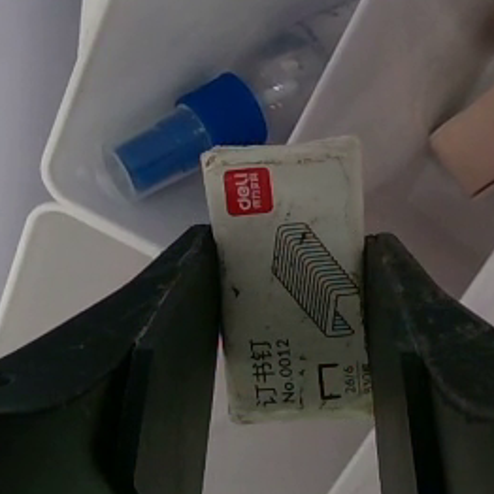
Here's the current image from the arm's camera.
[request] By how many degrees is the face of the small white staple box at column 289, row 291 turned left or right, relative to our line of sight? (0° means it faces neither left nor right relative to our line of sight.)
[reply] 4 deg left
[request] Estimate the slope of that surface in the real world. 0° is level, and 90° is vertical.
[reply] 29 deg
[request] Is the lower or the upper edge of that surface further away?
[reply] the lower edge
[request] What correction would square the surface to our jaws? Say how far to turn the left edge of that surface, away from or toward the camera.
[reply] turn it 1 deg toward the camera
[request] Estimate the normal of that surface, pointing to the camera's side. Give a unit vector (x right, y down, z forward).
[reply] x=-0.13, y=0.18, z=-0.98
